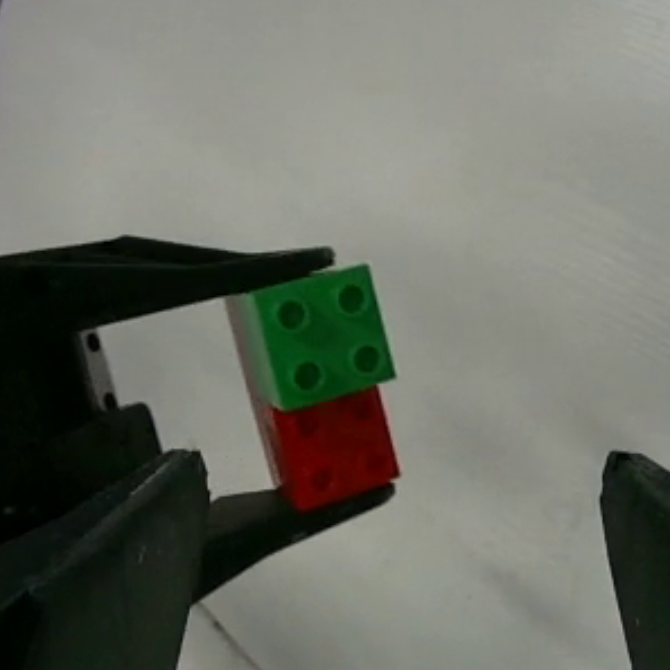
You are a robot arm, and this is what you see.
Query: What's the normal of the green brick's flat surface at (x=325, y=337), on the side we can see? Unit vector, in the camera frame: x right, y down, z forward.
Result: x=0.18, y=0.05, z=-0.98
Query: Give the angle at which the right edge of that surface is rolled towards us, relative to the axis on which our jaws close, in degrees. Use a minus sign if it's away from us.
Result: -16
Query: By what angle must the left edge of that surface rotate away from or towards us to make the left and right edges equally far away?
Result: turn it 10° away from us
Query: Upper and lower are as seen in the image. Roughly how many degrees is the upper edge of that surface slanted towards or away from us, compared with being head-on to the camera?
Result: 3° towards
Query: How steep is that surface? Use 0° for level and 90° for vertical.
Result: 54°
